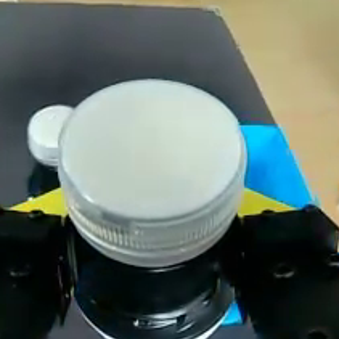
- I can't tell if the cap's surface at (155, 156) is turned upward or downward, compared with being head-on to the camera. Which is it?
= Upward.
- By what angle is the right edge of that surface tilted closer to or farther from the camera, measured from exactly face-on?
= 1° farther from the camera.
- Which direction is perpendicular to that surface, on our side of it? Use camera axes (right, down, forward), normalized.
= x=0.05, y=-0.47, z=-0.88
